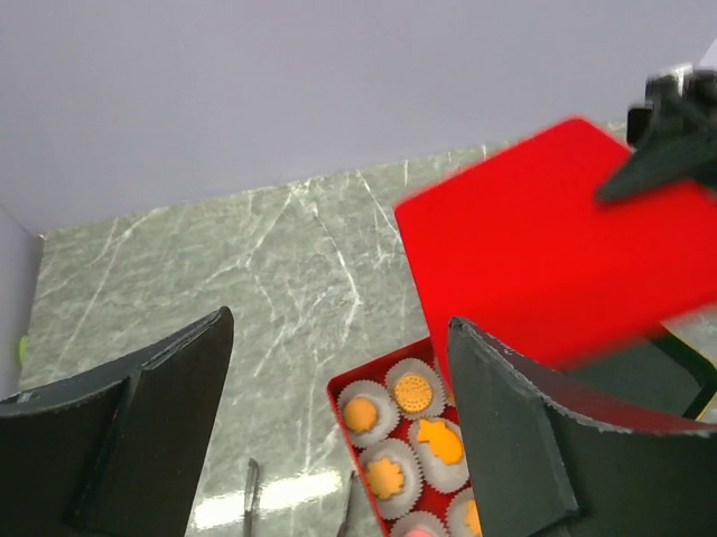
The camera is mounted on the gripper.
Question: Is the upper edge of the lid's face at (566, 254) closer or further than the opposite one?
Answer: further

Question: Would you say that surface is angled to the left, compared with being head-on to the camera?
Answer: yep

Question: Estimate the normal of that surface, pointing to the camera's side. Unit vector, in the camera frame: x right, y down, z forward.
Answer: x=-0.41, y=-0.69, z=-0.59

